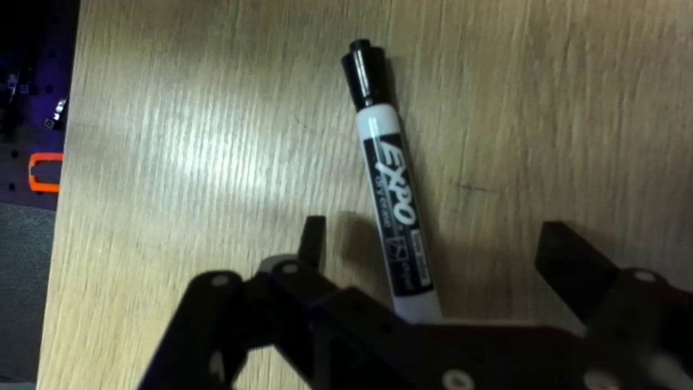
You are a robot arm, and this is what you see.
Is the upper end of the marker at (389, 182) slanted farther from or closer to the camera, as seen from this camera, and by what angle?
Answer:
Farther by 4 degrees.
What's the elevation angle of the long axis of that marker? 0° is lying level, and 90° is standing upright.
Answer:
1 degree.
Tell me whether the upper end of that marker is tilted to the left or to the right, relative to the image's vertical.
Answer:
Left.
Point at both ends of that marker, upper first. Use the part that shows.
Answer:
(360, 39) and (418, 324)
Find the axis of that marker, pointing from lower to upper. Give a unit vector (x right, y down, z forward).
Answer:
x=-0.19, y=-0.98, z=0.06
